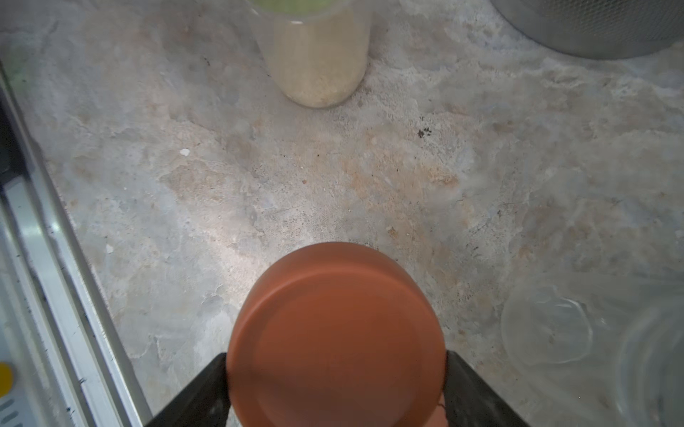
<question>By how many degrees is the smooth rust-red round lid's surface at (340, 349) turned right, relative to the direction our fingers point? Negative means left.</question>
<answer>2</answer>
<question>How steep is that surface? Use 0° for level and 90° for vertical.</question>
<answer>18 deg</answer>
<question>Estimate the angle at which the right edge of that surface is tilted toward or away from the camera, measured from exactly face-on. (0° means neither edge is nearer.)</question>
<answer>Away by 4 deg</answer>
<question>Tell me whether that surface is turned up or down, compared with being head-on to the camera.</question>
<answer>Down</answer>
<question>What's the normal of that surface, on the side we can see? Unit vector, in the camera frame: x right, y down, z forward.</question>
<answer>(0.06, 0.17, -0.98)</answer>
